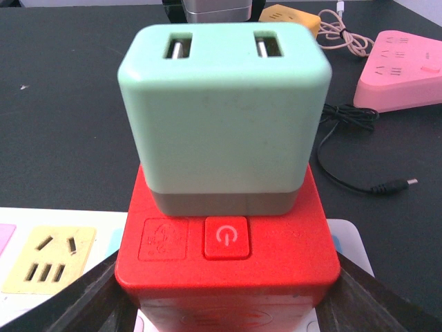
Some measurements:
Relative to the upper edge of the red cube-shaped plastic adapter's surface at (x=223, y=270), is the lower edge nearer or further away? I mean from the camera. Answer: Nearer.
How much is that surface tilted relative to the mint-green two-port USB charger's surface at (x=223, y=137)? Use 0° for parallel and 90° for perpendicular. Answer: 87 degrees.
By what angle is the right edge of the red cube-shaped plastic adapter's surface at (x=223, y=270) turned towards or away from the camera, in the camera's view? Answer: 0 degrees.
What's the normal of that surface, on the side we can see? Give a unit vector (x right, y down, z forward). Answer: [-0.01, -0.67, -0.74]
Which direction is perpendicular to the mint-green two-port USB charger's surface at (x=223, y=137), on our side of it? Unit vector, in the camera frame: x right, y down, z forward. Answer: [0.02, 0.70, -0.71]
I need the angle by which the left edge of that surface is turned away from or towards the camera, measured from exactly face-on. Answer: Towards by 2 degrees.
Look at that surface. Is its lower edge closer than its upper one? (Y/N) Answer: N
